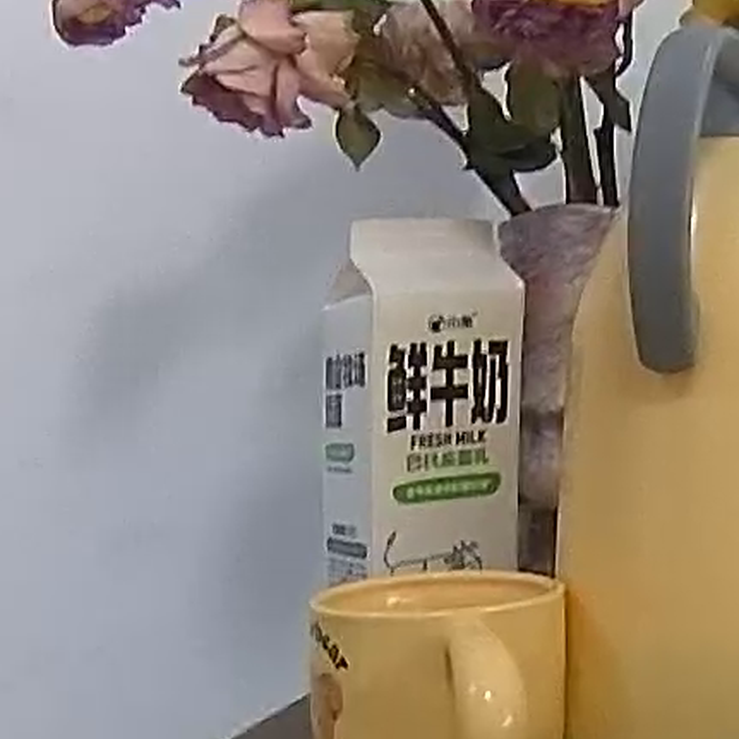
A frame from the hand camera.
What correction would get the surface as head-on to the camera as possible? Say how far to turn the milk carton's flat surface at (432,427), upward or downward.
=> 0°
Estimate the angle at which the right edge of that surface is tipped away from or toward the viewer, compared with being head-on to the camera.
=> away by 21°
